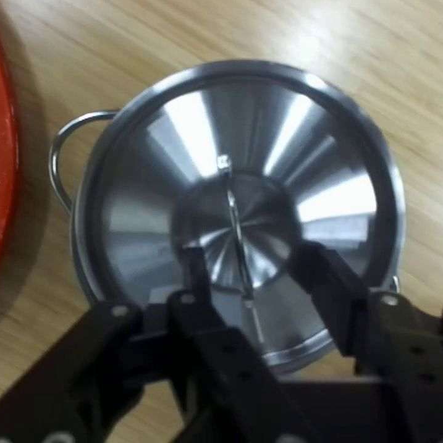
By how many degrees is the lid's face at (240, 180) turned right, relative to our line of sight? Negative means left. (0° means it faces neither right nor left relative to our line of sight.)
5

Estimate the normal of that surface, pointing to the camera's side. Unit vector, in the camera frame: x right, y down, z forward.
(0.04, 0.18, -0.98)

